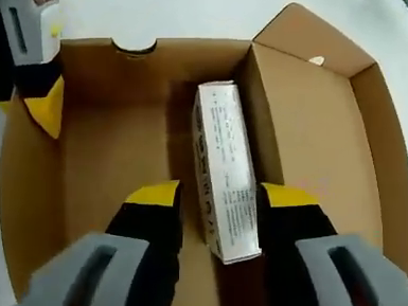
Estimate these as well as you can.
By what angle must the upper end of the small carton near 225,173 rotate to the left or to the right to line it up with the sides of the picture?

Turn it 6° right

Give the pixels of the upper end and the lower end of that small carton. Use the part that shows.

216,82 and 233,263

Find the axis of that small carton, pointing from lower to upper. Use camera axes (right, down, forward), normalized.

x=-0.07, y=-0.99, z=0.15

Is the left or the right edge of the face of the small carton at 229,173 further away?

Right

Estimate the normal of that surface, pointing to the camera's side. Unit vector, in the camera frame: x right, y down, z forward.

x=0.12, y=-0.19, z=-0.97

